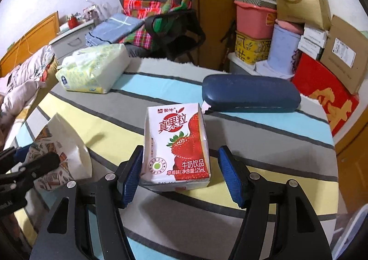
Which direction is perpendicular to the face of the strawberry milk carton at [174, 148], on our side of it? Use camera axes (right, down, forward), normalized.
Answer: (-0.07, -0.51, -0.85)
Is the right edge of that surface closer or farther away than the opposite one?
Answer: Closer.
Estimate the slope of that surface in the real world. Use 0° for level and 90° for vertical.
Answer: 5°.
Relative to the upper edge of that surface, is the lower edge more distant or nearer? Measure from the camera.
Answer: Nearer.
